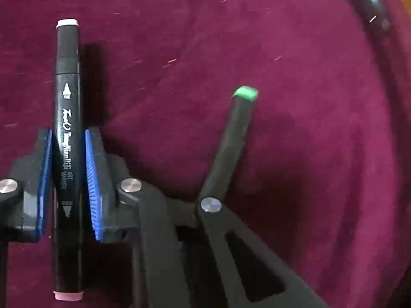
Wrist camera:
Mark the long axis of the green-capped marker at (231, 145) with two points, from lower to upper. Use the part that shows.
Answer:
(209, 203) and (247, 86)
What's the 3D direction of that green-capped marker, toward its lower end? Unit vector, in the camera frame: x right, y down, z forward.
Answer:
[-0.33, 0.90, -0.29]
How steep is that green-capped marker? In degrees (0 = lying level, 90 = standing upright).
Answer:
1°
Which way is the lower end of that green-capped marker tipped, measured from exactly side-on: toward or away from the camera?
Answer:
toward the camera
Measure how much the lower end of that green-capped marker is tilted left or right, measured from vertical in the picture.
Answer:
18° left
